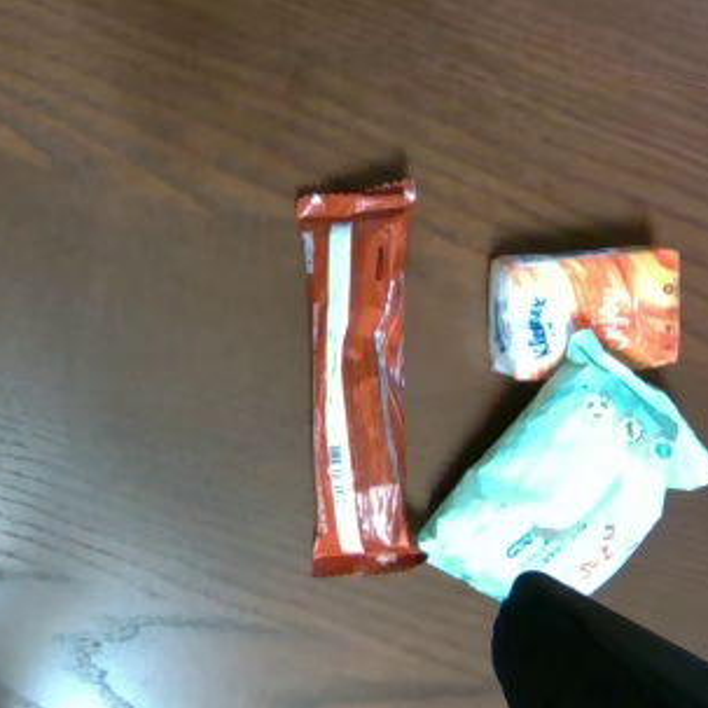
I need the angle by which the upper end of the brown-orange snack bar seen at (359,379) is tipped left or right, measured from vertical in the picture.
0°
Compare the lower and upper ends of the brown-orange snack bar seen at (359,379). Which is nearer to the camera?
the upper end
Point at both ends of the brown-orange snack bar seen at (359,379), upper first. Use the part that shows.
(357,184) and (360,578)
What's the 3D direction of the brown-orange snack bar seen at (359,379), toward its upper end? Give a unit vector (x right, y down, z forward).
(-0.01, -0.99, -0.16)
